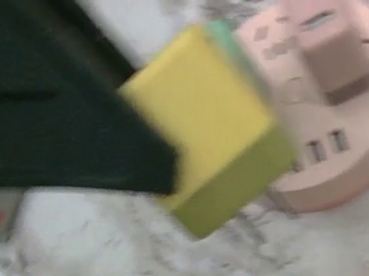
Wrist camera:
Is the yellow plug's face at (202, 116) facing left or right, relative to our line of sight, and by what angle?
left by 1 degree
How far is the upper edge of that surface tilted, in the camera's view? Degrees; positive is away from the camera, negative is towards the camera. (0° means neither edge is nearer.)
-7
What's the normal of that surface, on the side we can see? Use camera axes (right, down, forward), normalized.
x=-0.05, y=0.15, z=-0.99
